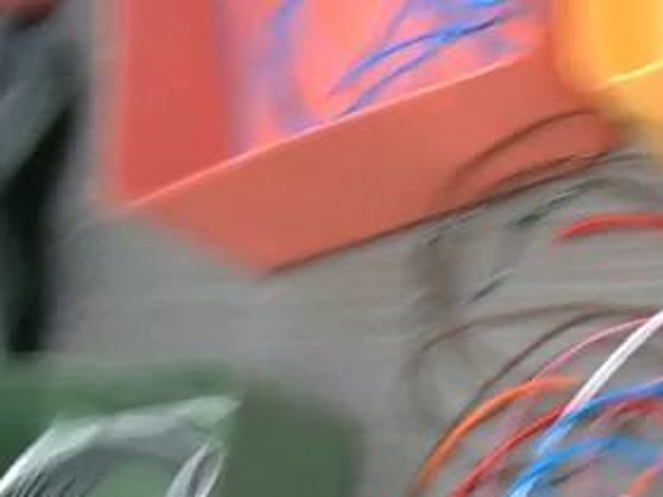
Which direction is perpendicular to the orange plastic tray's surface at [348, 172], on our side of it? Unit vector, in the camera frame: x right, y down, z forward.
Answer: x=-0.04, y=0.86, z=-0.51
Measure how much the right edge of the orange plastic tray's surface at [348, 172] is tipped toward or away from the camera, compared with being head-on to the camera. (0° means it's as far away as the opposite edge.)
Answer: 4° toward
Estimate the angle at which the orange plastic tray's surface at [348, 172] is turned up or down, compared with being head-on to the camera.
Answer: 56° down
